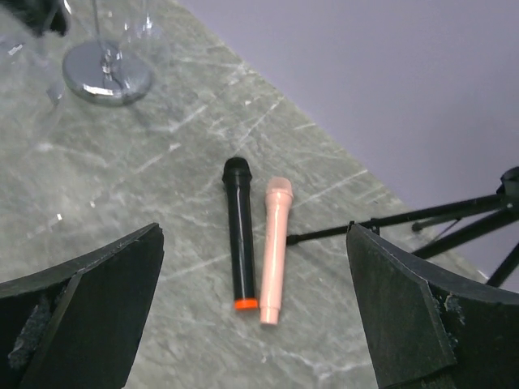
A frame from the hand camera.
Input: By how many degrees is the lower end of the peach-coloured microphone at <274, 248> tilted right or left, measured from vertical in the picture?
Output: 4 degrees left
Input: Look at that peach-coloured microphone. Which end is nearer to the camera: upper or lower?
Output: lower
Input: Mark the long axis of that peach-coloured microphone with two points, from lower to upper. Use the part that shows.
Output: <269, 324> and <279, 177>
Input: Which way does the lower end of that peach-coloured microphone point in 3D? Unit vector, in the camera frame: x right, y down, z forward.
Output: [-0.09, 0.89, -0.44]
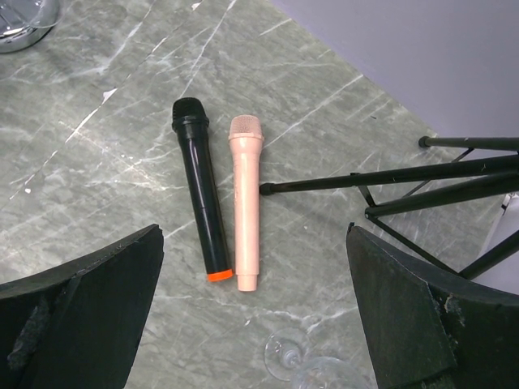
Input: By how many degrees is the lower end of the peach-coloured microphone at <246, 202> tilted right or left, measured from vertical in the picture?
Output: 1 degree right
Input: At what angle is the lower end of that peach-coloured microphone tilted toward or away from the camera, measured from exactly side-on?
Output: 4 degrees toward
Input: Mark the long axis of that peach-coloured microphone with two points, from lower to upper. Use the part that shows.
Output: <247, 291> and <245, 115>
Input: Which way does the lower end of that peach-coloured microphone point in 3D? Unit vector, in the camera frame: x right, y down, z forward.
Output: [0.02, 1.00, -0.08]
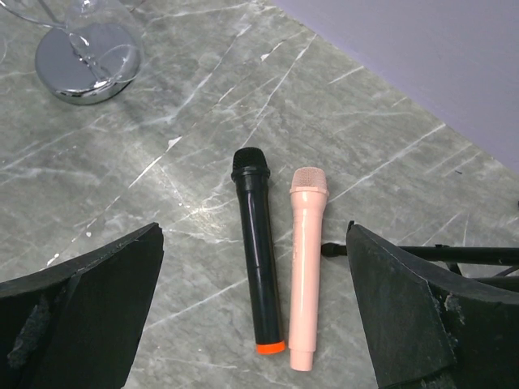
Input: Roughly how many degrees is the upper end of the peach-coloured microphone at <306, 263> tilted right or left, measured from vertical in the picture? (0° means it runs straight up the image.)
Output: 3 degrees right
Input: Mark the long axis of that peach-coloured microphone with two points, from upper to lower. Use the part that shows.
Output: <311, 167> and <300, 370>
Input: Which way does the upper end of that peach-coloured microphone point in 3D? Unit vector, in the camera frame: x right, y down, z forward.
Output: [0.08, -0.98, 0.21]
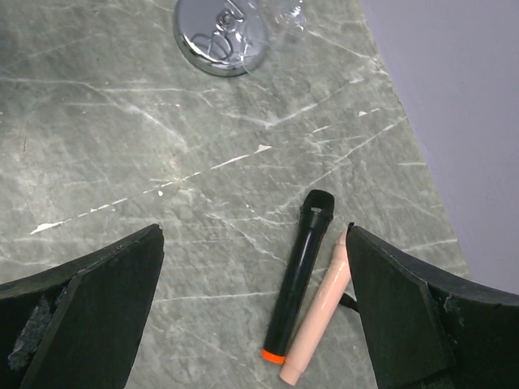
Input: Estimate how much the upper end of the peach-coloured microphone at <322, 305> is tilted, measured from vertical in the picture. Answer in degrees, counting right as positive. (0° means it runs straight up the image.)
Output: 24
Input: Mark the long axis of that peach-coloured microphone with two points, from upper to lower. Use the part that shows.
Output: <354, 235> and <288, 382>
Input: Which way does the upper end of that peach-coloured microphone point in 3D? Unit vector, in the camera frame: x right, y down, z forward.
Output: [0.46, -0.86, 0.20]
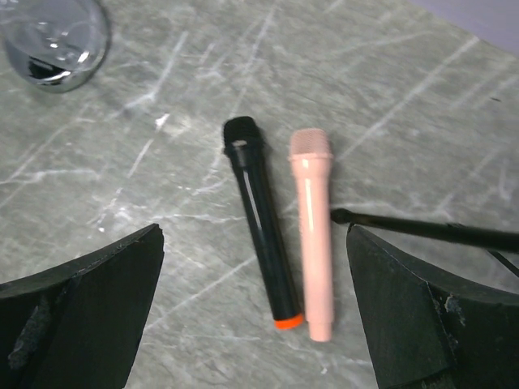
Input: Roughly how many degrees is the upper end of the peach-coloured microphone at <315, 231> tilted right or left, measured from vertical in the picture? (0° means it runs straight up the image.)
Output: 3 degrees left
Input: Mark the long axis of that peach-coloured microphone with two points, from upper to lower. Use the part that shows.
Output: <310, 128> and <319, 341>
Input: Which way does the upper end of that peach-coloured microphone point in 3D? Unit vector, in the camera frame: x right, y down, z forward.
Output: [-0.05, -1.00, -0.03]
